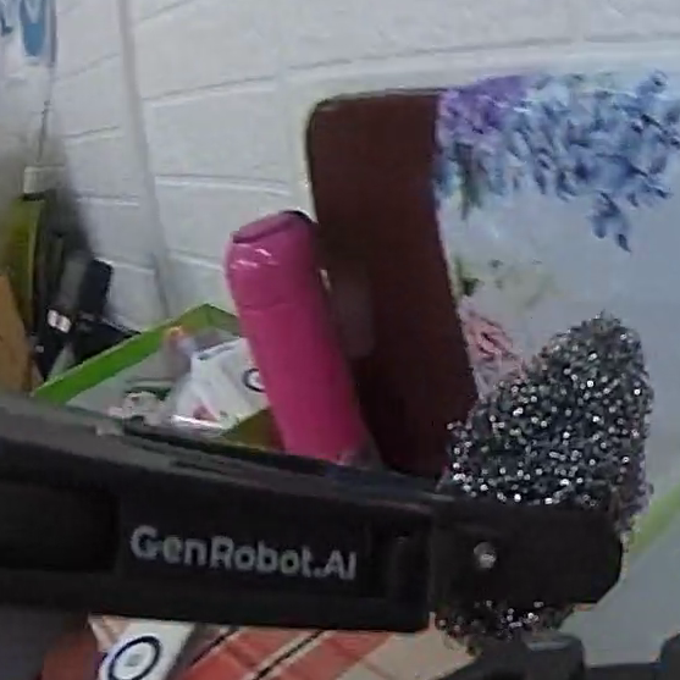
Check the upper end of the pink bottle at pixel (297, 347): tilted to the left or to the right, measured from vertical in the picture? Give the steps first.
Ends: upper (265, 217); lower (337, 474)
Result: to the left
